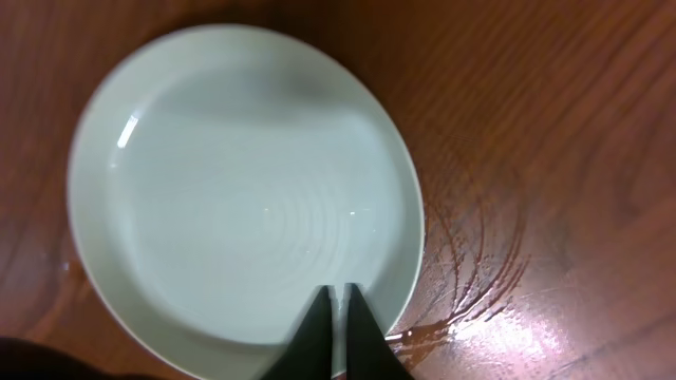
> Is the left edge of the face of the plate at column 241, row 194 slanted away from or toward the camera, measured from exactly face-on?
away
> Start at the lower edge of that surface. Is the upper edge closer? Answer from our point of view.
yes
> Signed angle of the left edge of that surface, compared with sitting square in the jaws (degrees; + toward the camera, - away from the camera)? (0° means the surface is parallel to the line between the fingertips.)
-10
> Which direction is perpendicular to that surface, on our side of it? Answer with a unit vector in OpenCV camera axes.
x=-0.16, y=0.20, z=-0.97
